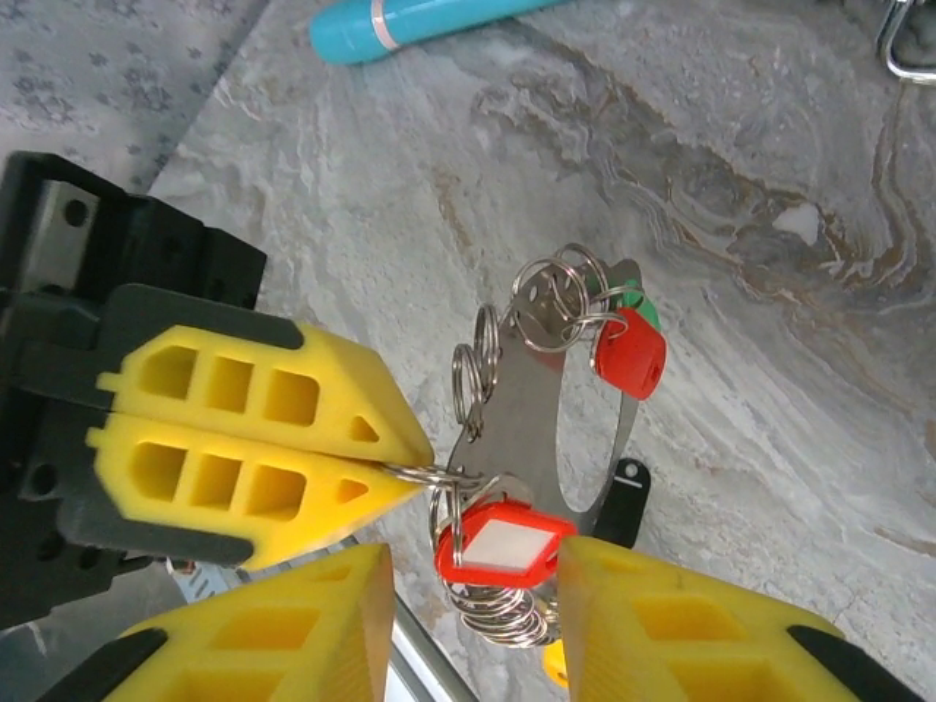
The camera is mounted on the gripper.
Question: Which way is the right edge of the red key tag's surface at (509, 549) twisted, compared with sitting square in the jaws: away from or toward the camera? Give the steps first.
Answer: Normal (right, down, forward): [0.38, 0.34, -0.86]
Line between the fingertips: [1.00, -0.02, -0.01]
Result: away

